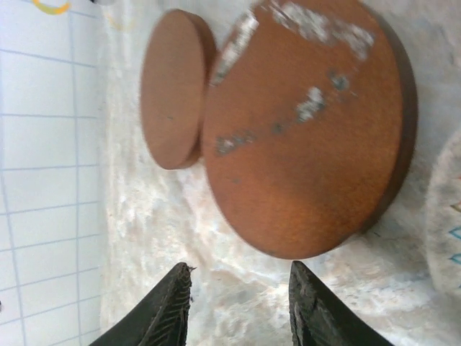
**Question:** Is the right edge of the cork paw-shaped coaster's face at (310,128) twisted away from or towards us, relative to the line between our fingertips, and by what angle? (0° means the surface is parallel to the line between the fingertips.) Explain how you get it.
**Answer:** Normal (right, down, forward): x=-0.81, y=0.06, z=-0.59
Line between the fingertips: x=1.00, y=-0.01, z=-0.03
Result: Towards us by 52°.

